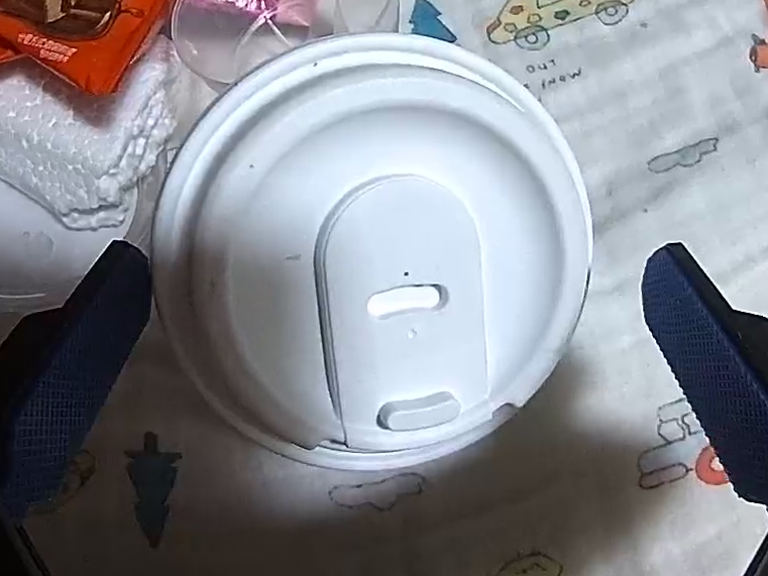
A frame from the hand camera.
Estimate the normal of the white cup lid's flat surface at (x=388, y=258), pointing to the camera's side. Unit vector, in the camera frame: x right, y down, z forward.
[0.18, 0.23, -0.96]

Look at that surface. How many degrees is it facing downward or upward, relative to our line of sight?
Down by 11°.

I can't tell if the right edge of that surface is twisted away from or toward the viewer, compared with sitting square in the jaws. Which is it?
Away.

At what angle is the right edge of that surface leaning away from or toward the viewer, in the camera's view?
Away by 11°.

